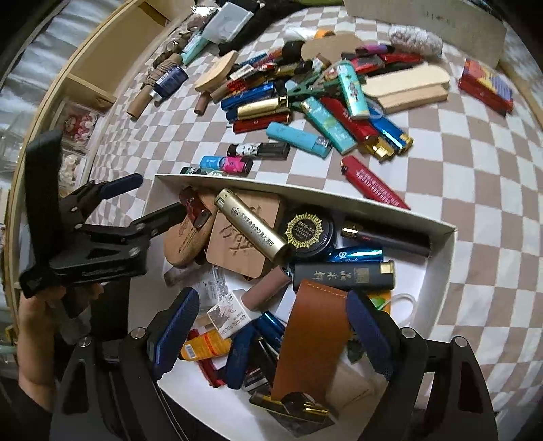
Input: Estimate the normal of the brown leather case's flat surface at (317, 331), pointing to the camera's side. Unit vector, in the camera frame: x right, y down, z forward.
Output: [-0.23, -0.01, -0.97]
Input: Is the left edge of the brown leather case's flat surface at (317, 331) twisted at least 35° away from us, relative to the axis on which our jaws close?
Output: No
